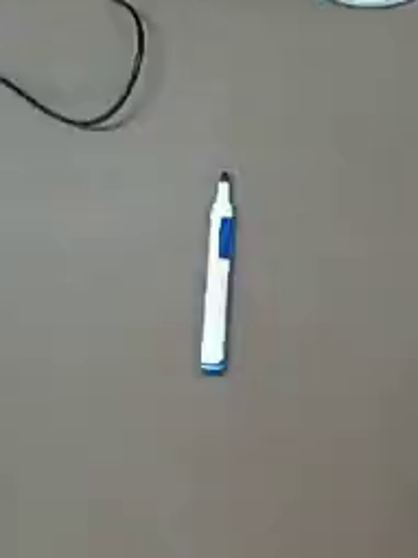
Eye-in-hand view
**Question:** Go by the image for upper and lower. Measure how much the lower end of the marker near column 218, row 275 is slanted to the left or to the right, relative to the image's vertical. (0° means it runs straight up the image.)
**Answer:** Left by 4°.

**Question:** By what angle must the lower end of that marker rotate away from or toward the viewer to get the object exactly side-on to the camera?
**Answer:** Turn it away from the viewer by 1°.

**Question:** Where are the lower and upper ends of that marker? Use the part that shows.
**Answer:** column 212, row 375 and column 225, row 173

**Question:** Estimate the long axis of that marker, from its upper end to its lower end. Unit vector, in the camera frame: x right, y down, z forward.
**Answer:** x=-0.07, y=1.00, z=-0.01

